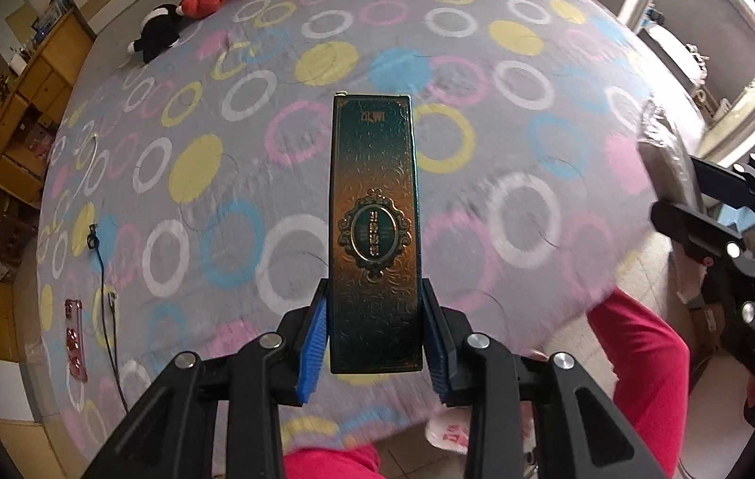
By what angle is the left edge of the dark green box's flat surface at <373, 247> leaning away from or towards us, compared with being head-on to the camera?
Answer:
1° towards.
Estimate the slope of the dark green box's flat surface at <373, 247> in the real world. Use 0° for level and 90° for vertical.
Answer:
10°.
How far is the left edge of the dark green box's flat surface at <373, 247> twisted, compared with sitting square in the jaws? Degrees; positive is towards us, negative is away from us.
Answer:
0
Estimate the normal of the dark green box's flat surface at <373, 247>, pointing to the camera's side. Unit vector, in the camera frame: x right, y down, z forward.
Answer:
[0.03, -0.14, -0.99]
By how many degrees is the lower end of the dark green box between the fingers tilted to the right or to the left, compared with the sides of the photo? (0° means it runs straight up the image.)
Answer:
2° right.
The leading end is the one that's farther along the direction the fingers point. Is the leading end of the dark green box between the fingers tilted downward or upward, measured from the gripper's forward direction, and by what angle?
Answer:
62° up.
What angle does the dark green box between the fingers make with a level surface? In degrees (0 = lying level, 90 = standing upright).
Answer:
7°.
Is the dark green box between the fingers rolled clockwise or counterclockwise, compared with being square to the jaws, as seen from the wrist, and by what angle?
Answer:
2° CCW.
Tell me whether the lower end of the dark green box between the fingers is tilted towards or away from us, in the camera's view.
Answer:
Towards.
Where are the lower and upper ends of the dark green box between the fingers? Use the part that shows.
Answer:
<378, 373> and <369, 92>
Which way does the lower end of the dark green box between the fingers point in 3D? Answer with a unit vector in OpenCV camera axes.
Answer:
[0.03, 0.99, -0.14]
